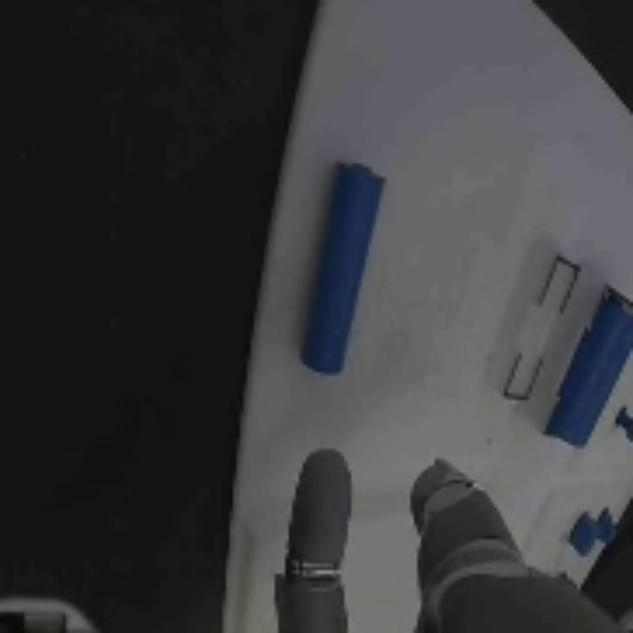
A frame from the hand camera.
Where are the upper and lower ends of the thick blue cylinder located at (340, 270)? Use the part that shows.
(363, 166) and (320, 373)

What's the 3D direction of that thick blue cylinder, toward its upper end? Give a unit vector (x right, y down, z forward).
x=0.21, y=-0.95, z=-0.24

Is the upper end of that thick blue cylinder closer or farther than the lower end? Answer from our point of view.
Closer

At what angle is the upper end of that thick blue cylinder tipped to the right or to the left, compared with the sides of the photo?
Right by 12°

